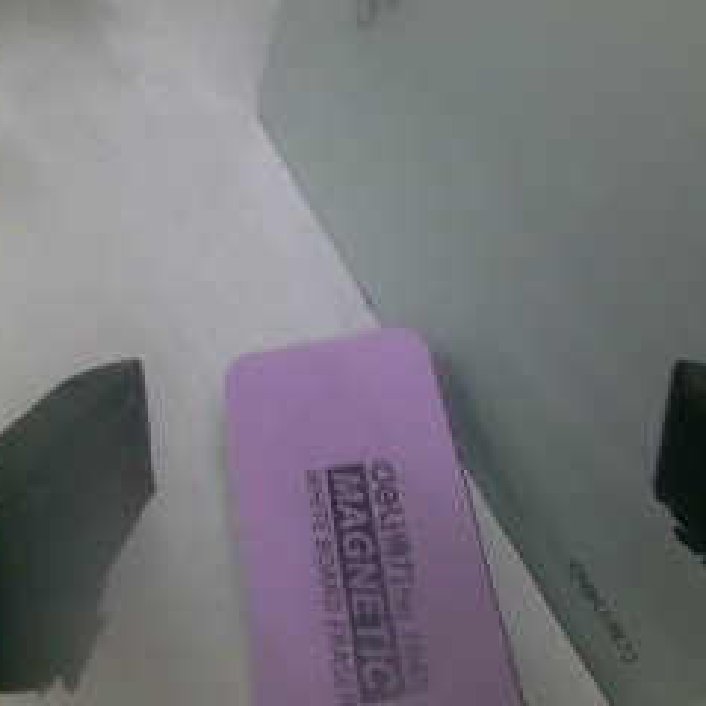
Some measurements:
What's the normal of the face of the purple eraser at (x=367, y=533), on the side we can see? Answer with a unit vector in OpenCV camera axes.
x=-0.05, y=-0.46, z=-0.89
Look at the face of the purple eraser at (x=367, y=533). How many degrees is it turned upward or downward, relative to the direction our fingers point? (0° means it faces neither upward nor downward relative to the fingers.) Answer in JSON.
{"direction": "up", "degrees": 45}
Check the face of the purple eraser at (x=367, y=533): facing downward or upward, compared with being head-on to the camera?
up
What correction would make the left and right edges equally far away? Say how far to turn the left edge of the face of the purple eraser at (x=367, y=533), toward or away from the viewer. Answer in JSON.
{"turn": "toward", "degrees": 1}
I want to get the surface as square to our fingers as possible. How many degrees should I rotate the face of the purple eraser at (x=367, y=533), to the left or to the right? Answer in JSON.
{"turn": "right", "degrees": 5}
